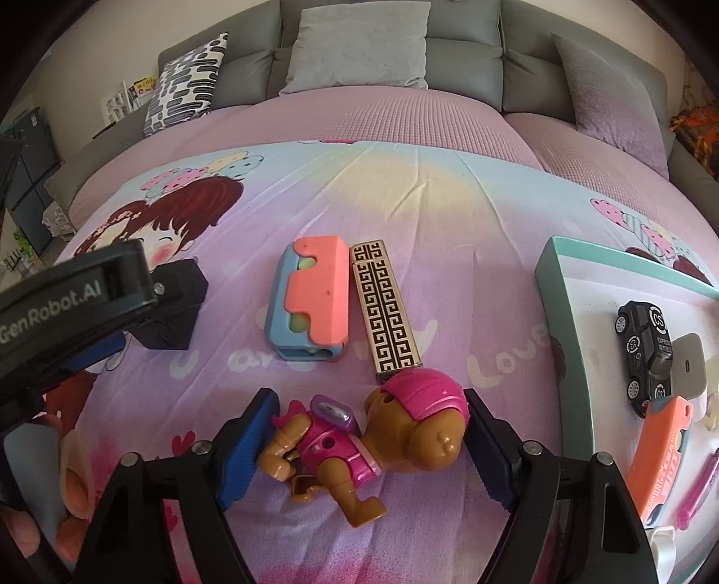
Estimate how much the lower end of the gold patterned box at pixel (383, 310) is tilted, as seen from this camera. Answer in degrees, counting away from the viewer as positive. -35
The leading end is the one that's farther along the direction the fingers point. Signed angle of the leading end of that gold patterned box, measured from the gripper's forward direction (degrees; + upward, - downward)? 43
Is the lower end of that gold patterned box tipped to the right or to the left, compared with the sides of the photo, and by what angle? To the right by 15 degrees
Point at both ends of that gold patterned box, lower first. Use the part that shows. (400, 378) and (364, 242)
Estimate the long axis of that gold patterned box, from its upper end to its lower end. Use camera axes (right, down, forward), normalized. x=0.17, y=0.78, z=-0.60
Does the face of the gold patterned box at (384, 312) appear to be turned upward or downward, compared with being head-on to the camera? Upward
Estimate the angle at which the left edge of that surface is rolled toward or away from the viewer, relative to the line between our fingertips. Away from the viewer by 5 degrees
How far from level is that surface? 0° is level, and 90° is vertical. 2 degrees
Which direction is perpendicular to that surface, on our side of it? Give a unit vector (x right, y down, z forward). x=-0.10, y=-0.59, z=-0.80
